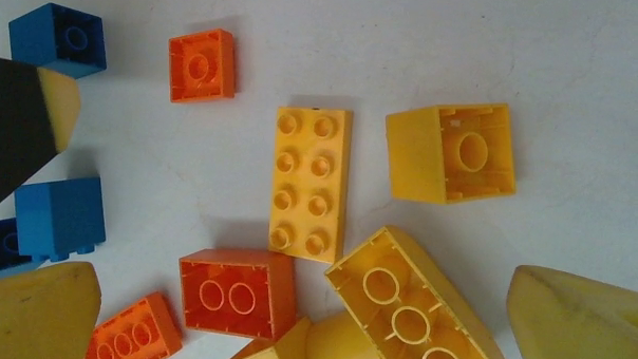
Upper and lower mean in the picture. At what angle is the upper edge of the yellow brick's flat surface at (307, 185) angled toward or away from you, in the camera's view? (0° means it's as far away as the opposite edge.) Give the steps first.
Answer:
Normal (right, down, forward): [-0.41, 0.09, -0.91]
Result: 7 degrees toward
